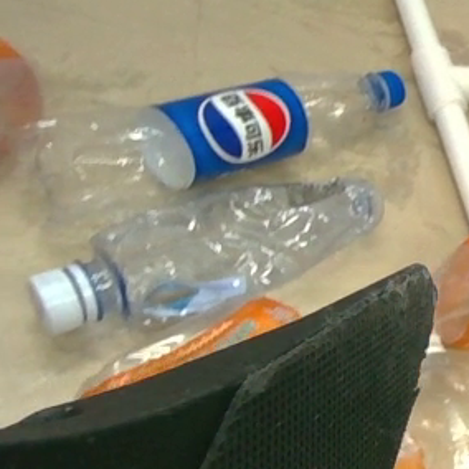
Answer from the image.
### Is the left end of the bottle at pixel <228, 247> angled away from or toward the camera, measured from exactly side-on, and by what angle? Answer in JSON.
{"direction": "toward", "degrees": 20}

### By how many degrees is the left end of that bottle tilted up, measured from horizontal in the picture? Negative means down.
-19

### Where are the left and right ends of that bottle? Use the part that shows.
<37, 311> and <379, 196>

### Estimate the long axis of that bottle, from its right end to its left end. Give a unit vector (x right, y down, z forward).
(-0.89, 0.31, -0.33)

